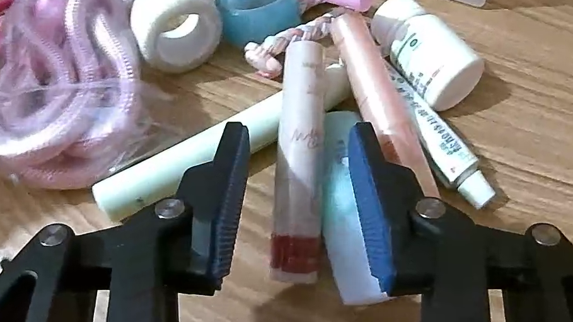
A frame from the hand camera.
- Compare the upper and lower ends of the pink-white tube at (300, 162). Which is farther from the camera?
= upper
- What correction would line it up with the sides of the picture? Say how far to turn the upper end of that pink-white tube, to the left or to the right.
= turn it left by 3 deg
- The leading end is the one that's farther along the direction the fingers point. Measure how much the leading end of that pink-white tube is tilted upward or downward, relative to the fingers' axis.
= up by 42 deg
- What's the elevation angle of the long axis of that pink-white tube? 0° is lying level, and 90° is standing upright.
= 12 deg
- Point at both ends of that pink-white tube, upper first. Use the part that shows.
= (306, 40) and (294, 283)
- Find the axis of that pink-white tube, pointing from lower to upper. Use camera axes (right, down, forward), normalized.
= (0.06, -0.96, 0.27)
